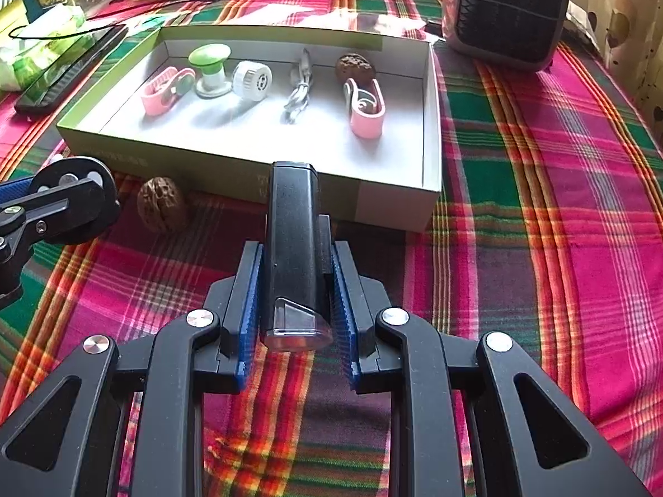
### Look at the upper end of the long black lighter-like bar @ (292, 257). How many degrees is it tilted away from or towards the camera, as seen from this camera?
30° away

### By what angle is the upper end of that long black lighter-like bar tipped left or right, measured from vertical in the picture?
1° right

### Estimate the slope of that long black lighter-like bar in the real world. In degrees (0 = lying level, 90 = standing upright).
1°

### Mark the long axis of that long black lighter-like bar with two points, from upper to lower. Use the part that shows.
(293, 161) and (291, 351)

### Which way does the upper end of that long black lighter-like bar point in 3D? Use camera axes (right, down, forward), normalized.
(-0.05, -0.87, 0.48)

